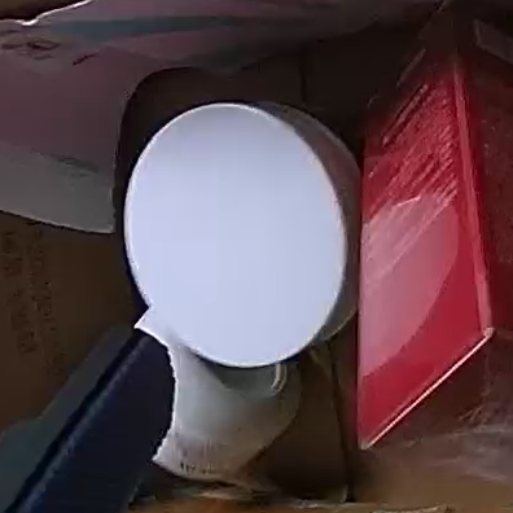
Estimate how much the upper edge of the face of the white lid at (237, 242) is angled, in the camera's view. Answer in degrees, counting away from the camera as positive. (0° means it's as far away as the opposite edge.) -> -9
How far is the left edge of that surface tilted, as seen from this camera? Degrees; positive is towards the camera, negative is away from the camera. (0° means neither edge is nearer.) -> -34
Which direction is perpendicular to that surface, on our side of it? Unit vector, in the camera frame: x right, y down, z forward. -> (-0.53, 0.14, -0.83)
